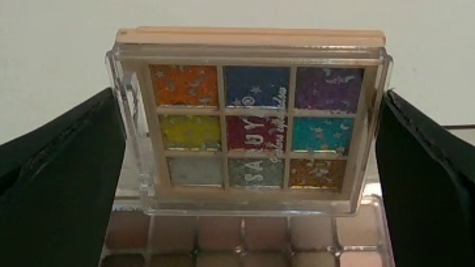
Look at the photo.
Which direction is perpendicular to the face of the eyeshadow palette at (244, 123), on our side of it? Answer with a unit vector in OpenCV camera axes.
x=-0.06, y=0.73, z=-0.68

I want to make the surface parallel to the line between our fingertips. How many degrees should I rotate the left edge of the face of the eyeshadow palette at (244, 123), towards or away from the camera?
0 degrees

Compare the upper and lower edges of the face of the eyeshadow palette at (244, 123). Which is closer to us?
upper

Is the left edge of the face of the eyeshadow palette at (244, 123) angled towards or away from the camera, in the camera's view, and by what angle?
4 degrees away

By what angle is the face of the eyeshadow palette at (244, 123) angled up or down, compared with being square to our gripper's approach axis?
14 degrees up

